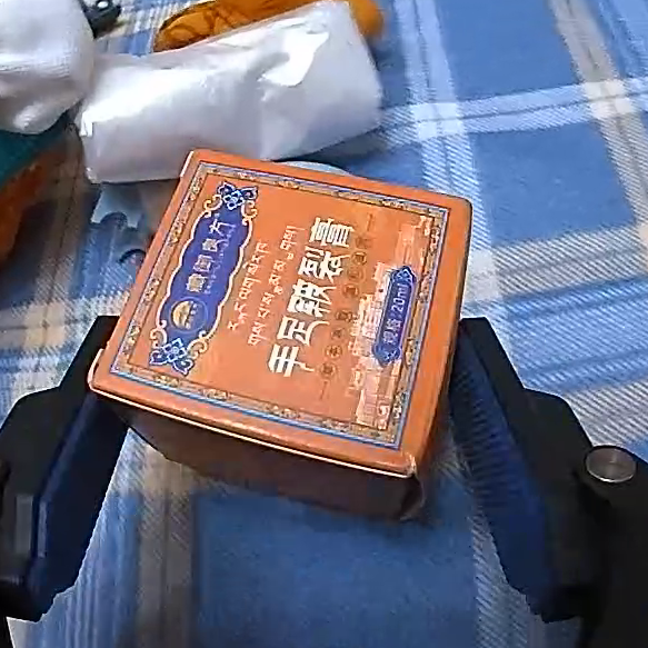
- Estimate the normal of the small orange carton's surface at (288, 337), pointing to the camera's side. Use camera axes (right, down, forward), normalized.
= (-0.04, -0.39, -0.92)
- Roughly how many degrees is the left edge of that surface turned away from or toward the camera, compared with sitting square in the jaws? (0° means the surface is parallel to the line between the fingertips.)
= 5° away
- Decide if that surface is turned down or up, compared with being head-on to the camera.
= up
